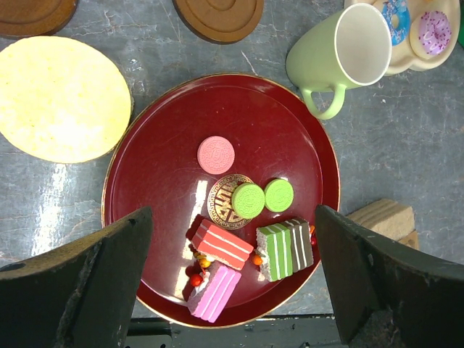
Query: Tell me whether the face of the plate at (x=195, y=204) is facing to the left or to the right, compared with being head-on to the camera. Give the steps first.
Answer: Normal (right, down, forward): [0.40, 0.10, -0.91]
Result: To the right.
